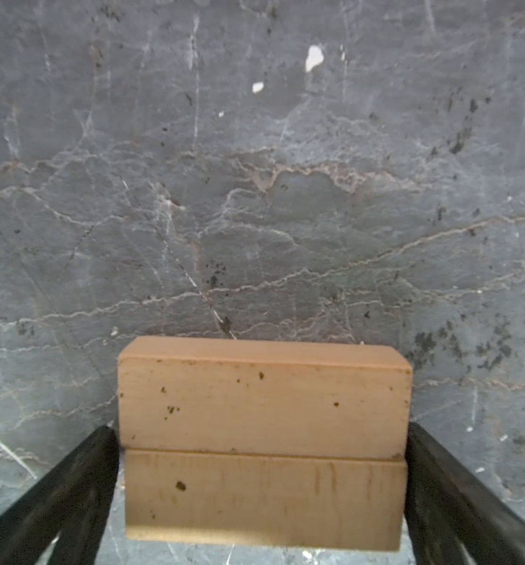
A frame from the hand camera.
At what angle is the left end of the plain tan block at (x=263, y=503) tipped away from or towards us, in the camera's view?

1° towards.

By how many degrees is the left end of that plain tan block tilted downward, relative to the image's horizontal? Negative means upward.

-1

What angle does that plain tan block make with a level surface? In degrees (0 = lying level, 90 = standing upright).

0°.

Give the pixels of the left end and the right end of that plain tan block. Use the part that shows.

(x=115, y=499) and (x=414, y=507)

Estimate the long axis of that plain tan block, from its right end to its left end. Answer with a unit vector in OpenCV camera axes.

(-1.00, -0.01, -0.01)

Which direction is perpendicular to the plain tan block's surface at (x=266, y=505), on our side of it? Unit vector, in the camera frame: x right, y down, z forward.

(0.00, 0.16, -0.99)

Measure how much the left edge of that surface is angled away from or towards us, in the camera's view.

1° towards.

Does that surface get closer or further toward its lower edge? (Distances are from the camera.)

Further.

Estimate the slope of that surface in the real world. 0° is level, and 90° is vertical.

0°.

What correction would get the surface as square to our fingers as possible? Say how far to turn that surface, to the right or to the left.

Turn it 2° right.

